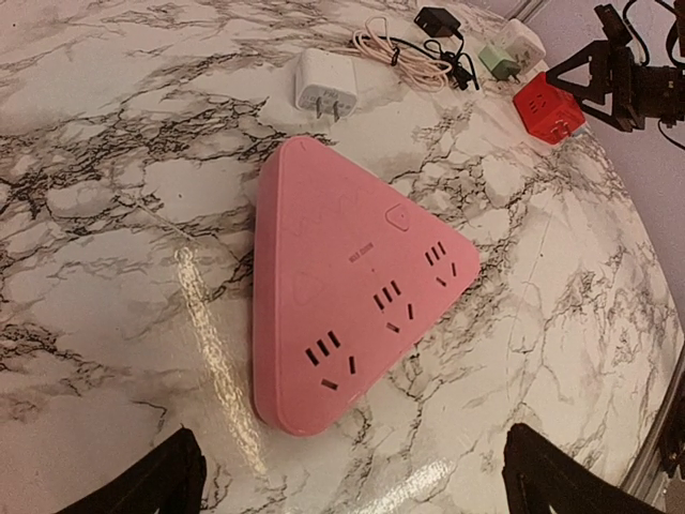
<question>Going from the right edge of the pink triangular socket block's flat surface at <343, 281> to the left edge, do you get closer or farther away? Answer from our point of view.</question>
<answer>closer</answer>
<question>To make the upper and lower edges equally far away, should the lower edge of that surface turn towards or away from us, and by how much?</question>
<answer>turn it away from us by 10°</answer>
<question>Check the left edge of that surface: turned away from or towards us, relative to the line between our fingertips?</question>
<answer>towards us</answer>
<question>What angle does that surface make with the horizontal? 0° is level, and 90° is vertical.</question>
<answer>11°</answer>
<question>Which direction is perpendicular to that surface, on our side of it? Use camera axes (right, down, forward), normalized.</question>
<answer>x=0.50, y=-0.21, z=-0.84</answer>
